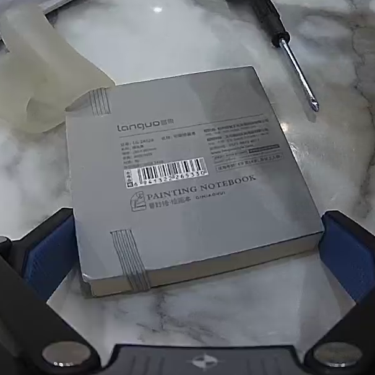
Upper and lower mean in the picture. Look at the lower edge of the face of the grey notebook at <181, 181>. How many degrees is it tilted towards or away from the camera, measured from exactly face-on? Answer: Towards by 36 degrees.
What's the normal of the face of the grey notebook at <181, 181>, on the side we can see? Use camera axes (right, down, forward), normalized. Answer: x=0.01, y=-0.57, z=-0.82
